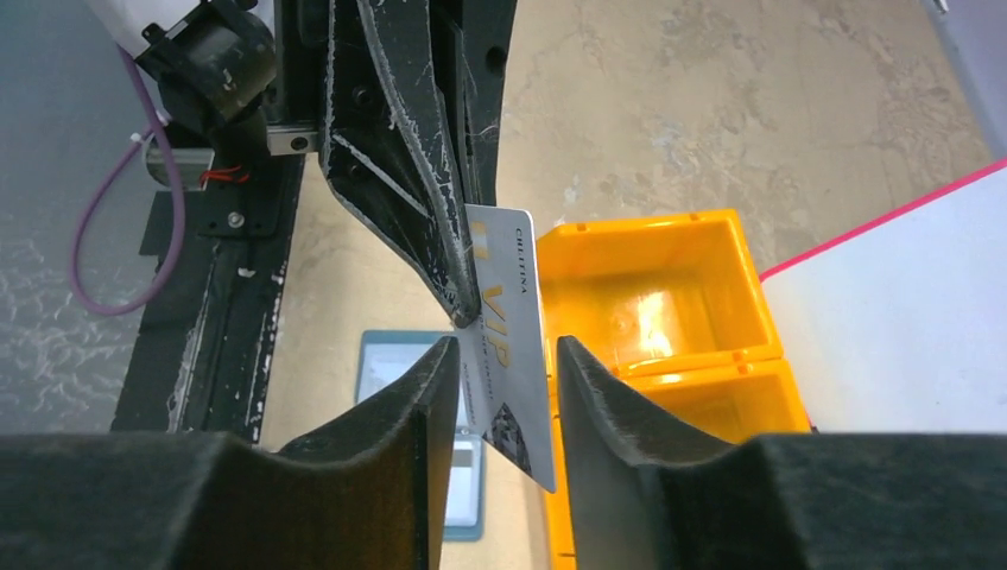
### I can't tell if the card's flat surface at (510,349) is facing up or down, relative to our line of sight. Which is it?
down

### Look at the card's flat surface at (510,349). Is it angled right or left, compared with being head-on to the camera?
left

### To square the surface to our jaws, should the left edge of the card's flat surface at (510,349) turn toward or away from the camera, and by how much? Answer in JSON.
{"turn": "toward", "degrees": 54}

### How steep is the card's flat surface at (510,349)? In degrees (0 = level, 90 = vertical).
68 deg

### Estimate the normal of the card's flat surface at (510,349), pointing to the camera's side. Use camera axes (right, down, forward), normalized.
x=-0.82, y=0.24, z=-0.52

